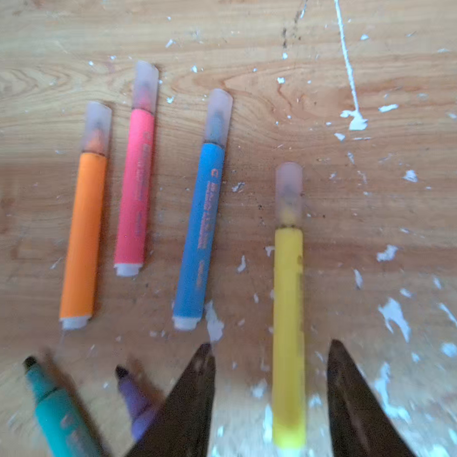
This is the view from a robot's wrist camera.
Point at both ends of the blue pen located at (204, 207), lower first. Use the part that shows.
(186, 330) and (222, 89)
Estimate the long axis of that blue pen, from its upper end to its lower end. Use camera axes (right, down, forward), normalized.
[-0.12, 0.98, -0.16]
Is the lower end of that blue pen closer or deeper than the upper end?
closer
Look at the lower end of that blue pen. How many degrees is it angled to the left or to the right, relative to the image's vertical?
8° to the left
